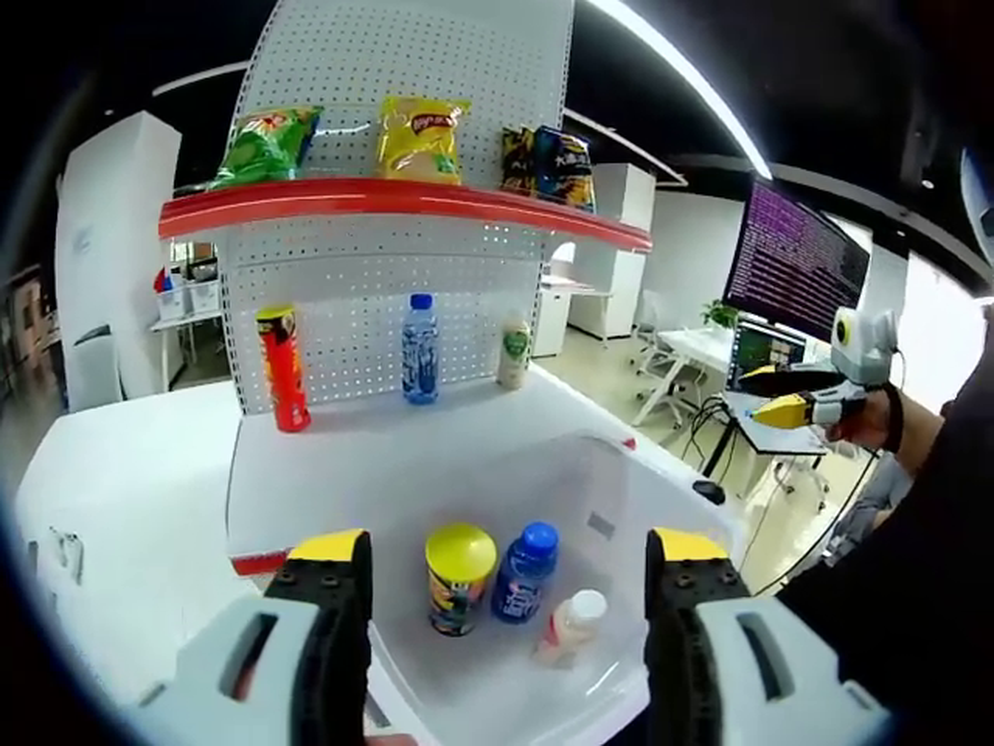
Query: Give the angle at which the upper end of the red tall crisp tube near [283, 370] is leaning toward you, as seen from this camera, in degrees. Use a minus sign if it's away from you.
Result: 21
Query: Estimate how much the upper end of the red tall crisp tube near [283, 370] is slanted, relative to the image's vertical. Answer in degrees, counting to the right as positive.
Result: -8
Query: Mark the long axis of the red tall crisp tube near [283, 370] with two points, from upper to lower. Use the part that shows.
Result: [277, 307] and [295, 432]
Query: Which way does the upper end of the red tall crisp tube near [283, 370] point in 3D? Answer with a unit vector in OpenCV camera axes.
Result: (0.10, -0.92, -0.38)
